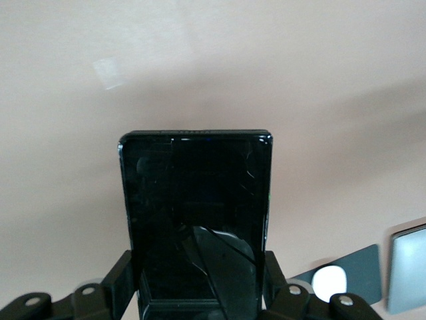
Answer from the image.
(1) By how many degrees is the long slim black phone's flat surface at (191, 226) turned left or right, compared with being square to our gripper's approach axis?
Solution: left by 2 deg
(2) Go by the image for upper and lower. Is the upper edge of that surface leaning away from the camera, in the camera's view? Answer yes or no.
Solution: no
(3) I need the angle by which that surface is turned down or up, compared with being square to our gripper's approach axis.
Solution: down by 9 deg
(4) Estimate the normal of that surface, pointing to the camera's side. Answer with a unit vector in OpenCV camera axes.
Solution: [-0.04, 0.24, -0.97]
